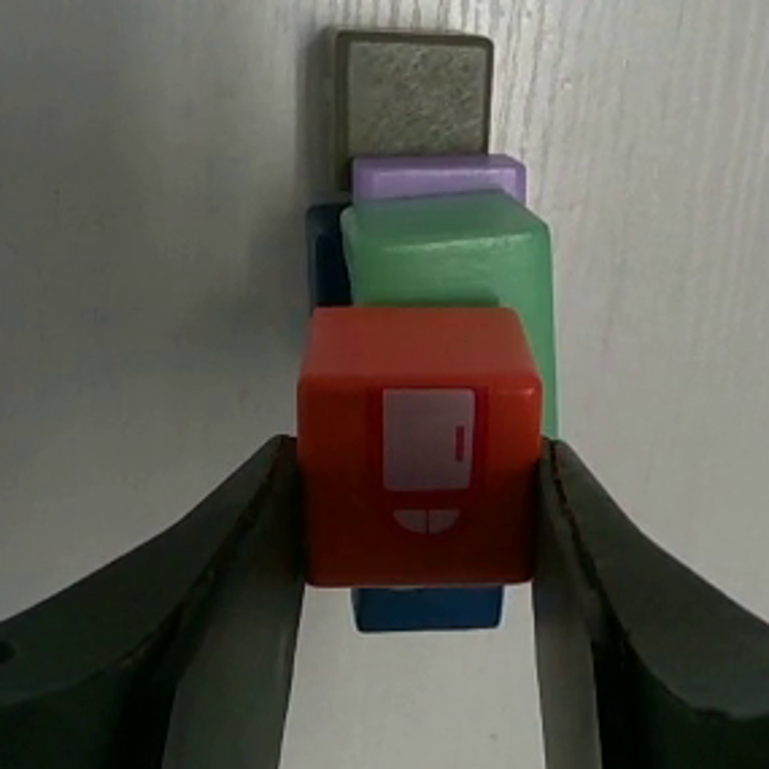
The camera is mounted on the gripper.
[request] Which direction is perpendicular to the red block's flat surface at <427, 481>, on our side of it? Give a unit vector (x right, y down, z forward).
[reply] (0.00, 0.36, -0.93)
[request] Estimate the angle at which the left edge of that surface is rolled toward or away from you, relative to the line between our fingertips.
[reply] toward me by 5°
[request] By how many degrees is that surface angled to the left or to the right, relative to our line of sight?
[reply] to the right by 3°
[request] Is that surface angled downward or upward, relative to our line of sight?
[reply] downward
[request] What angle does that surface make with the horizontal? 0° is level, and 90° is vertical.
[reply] 7°
